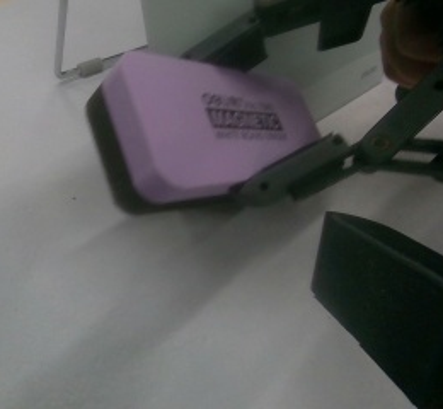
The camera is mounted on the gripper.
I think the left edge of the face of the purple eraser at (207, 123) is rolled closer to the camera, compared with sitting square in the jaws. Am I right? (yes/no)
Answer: yes
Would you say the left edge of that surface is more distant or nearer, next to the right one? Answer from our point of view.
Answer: nearer
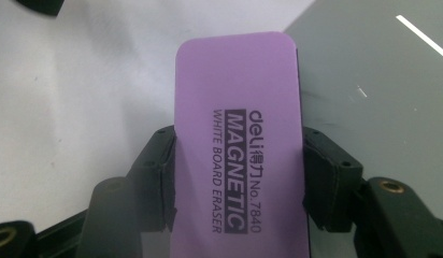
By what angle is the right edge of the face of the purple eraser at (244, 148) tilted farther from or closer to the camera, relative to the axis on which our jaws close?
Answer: closer to the camera by 11 degrees
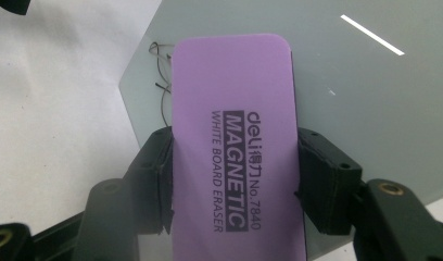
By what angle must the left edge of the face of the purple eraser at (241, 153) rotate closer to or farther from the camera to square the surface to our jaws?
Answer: turn it closer to the camera by 4 degrees
